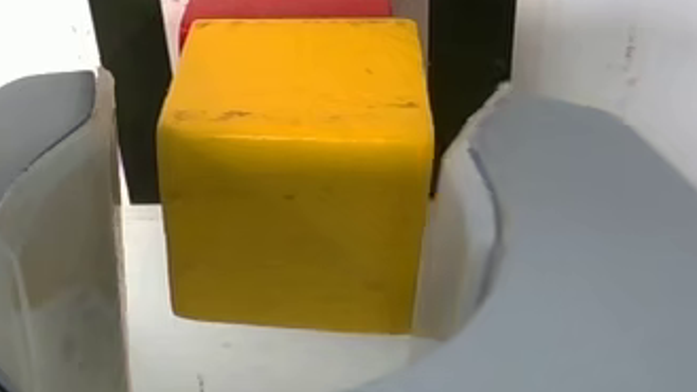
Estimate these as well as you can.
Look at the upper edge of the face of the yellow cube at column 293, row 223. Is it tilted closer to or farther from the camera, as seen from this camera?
Closer to the camera.
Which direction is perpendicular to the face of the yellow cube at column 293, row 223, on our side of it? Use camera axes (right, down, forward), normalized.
x=-0.02, y=0.53, z=-0.85
